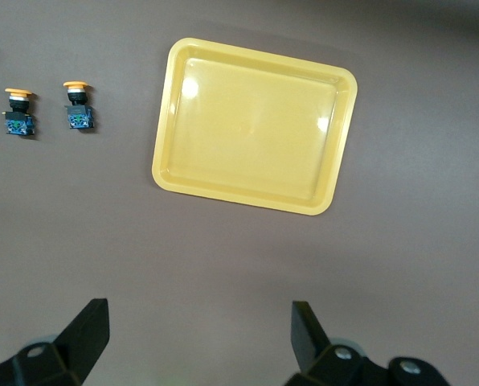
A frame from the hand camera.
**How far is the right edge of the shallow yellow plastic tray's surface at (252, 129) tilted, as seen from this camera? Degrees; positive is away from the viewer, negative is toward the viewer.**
6

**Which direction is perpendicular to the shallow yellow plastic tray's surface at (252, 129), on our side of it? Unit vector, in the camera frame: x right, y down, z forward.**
[0.07, 0.16, -0.98]

